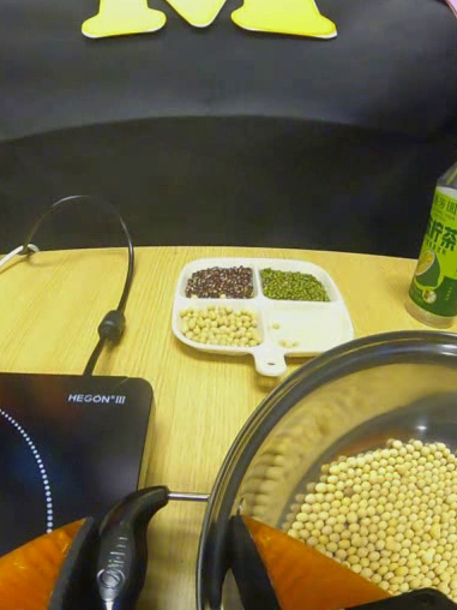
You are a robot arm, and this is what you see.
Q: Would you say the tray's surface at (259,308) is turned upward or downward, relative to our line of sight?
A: up
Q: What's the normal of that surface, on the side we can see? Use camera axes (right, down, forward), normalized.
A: (0.05, -0.82, -0.57)
